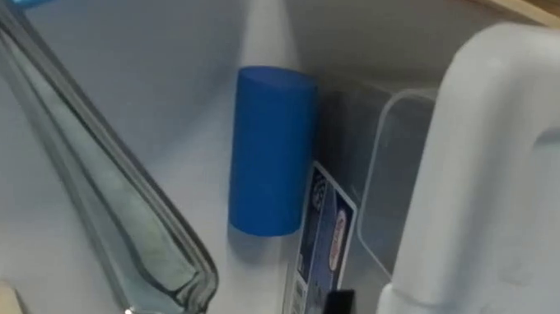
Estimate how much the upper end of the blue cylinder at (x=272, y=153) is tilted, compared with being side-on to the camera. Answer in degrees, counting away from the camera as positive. -18
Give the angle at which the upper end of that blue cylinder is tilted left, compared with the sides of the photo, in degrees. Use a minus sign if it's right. -5
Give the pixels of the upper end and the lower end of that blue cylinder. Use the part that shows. (x=279, y=68) and (x=264, y=236)
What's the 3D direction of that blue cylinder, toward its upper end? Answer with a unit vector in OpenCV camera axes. x=0.10, y=-0.95, z=-0.31
